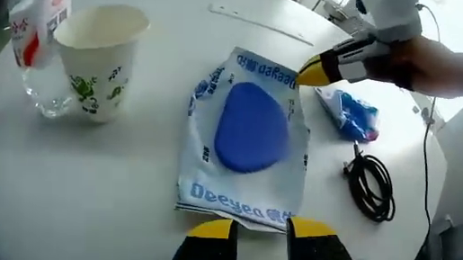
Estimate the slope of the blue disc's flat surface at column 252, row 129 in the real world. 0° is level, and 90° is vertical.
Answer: 1°
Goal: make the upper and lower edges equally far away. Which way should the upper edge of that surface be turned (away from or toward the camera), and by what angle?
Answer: Turn it 35° toward the camera
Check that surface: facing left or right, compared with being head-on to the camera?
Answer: Right
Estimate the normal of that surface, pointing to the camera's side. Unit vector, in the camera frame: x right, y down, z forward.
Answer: (0.33, -0.53, -0.78)
